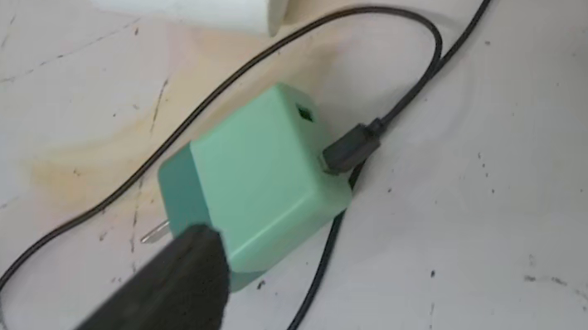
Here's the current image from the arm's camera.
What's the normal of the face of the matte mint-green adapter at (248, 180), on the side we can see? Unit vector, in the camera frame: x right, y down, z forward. (-0.43, -0.14, -0.89)
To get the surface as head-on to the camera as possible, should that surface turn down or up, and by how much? turn it 9° down
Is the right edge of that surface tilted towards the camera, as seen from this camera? yes
